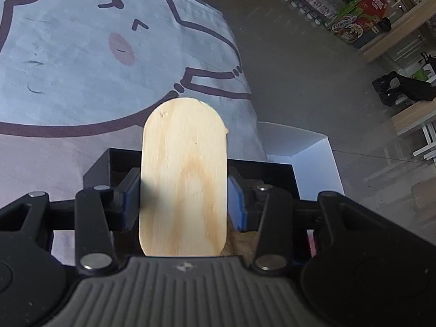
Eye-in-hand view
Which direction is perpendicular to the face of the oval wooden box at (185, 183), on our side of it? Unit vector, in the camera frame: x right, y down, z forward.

(0.10, -0.13, -0.99)

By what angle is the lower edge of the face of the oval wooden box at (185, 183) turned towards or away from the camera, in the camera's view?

towards by 4°

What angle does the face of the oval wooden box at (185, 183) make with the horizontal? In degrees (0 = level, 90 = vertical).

35°

